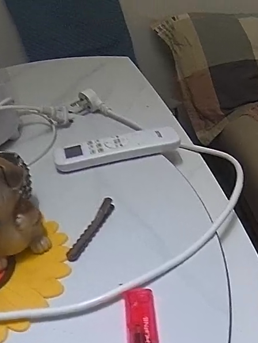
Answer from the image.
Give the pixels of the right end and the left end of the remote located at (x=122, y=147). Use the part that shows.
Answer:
(x=190, y=135) and (x=54, y=163)
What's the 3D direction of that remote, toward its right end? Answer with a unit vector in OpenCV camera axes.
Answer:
[0.97, -0.22, 0.10]
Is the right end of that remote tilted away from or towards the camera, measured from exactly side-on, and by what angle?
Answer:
Away by 6°.
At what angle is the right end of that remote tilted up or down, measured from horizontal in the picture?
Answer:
Up by 11°.
